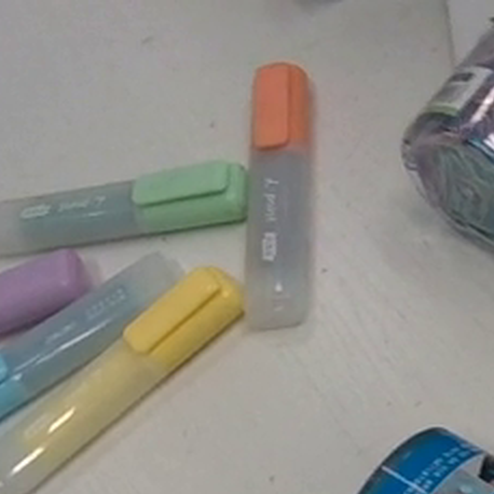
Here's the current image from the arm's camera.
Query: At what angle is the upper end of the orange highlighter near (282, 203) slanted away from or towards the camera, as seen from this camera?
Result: Away from the camera by 37 degrees
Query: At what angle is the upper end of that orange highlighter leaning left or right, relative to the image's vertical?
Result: Right by 1 degree
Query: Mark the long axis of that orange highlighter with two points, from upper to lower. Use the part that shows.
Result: (285, 63) and (279, 330)
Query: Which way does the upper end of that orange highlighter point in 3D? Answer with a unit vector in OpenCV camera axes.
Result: (0.05, -0.84, 0.55)
